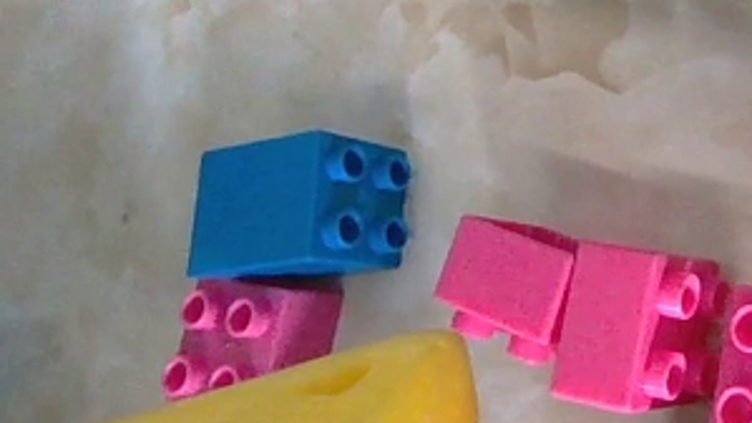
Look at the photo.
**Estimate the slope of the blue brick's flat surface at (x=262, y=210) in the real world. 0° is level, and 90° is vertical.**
0°

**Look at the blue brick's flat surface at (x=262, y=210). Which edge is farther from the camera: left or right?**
left

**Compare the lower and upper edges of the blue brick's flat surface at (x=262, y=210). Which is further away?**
upper

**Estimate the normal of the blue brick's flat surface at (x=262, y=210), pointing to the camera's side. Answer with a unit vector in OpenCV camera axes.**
[-0.67, -0.12, -0.74]

